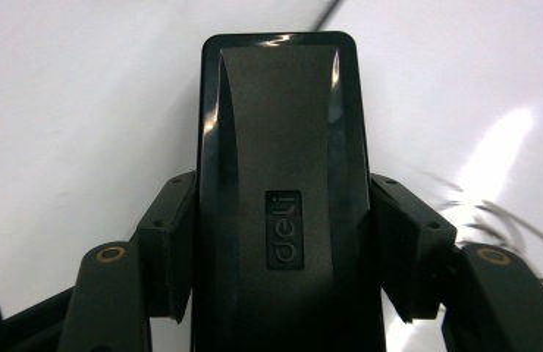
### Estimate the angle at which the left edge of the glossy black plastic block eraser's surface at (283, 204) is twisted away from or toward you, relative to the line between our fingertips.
0 degrees

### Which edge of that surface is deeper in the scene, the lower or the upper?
upper

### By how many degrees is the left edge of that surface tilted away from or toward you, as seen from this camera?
toward by 6 degrees

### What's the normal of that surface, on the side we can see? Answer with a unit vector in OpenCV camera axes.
x=0.06, y=-0.28, z=-0.96

